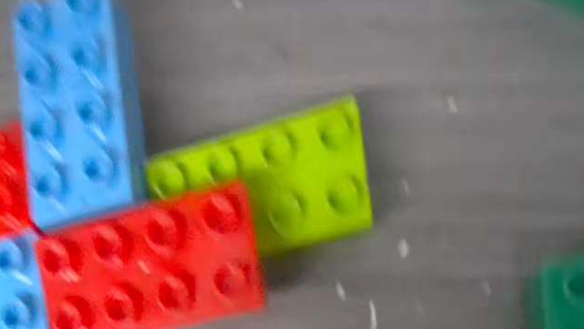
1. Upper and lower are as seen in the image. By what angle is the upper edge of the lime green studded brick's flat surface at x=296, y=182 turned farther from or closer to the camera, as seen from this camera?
farther by 16°
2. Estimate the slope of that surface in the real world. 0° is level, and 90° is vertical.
7°
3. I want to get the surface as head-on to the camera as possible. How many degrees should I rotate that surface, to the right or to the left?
turn it right by 5°
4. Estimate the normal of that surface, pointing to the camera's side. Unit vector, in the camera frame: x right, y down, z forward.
(-0.09, -0.29, -0.95)
